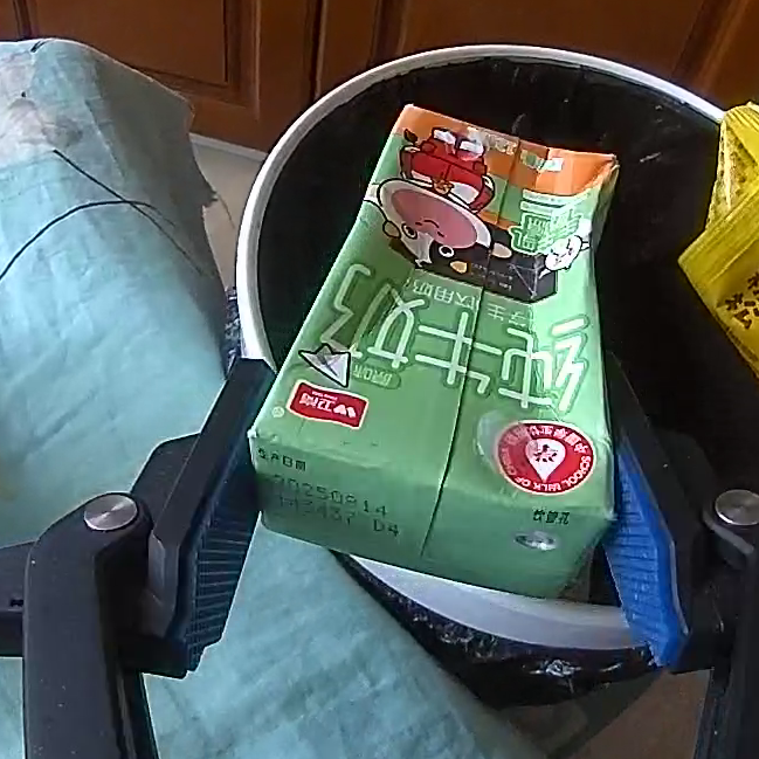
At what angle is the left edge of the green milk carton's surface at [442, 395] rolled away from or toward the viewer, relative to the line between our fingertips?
8 deg toward the viewer

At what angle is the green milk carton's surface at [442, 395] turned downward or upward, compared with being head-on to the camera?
37 deg upward

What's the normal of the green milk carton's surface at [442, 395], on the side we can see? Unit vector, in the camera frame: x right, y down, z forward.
x=0.11, y=-0.61, z=-0.79

